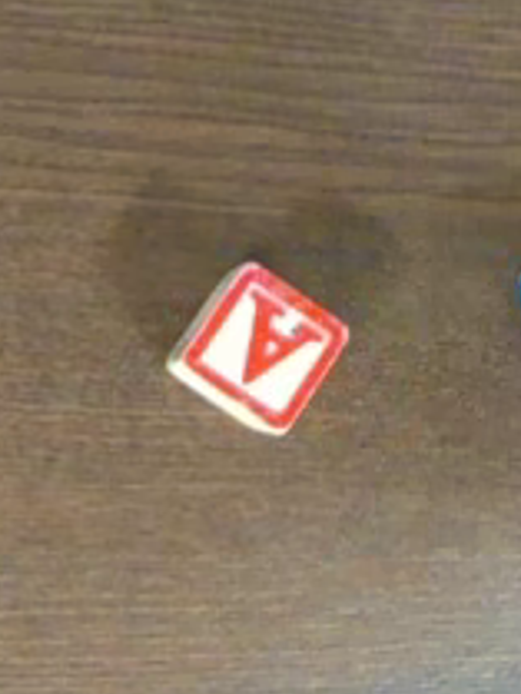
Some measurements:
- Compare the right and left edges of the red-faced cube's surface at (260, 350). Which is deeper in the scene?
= right
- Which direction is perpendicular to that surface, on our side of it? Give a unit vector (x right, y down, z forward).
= x=0.17, y=-0.04, z=-0.98
